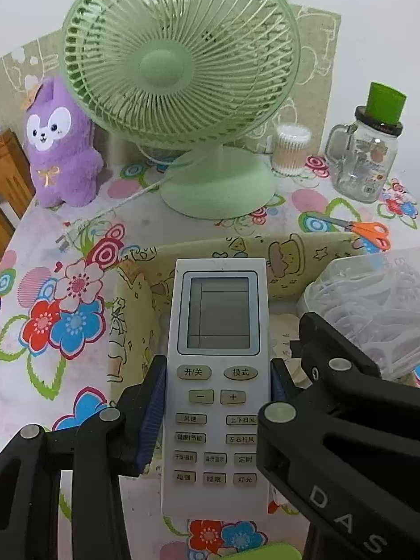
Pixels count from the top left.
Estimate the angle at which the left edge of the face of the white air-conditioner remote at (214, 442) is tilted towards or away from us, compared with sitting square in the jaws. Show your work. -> Normal (right, down, forward): (-0.06, -0.31, -0.95)
Line between the fingertips: (1.00, 0.01, -0.01)
Result: Away by 3°
